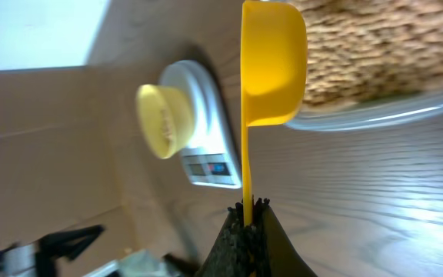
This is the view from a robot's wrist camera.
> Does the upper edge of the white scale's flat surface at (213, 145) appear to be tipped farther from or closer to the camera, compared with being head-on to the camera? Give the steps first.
Normal (right, down, forward): x=-0.74, y=0.36, z=-0.56
Result: closer
